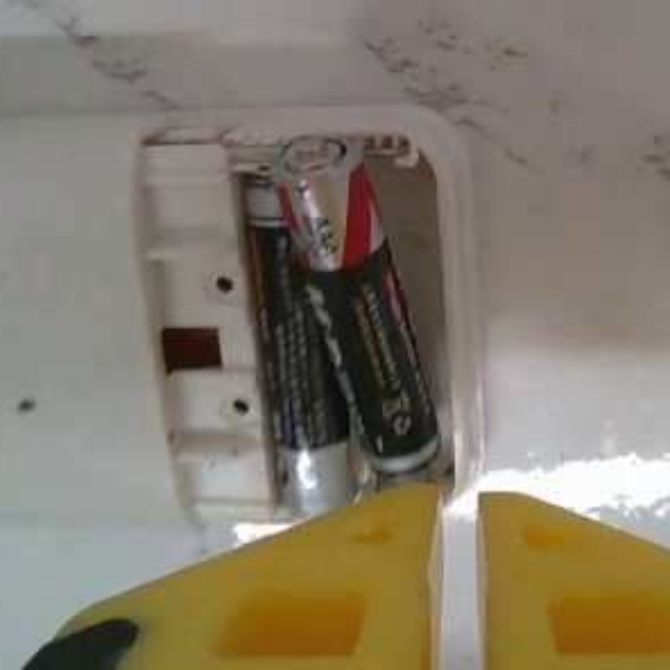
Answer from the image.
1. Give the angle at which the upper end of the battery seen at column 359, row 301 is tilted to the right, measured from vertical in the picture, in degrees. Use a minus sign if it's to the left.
-17
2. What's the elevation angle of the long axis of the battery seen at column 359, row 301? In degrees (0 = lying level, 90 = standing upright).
7°
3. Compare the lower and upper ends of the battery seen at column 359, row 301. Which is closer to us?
upper
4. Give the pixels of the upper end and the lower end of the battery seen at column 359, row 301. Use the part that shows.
column 309, row 135 and column 411, row 471
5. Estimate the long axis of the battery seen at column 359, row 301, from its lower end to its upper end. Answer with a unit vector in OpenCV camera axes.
x=-0.28, y=-0.85, z=-0.45
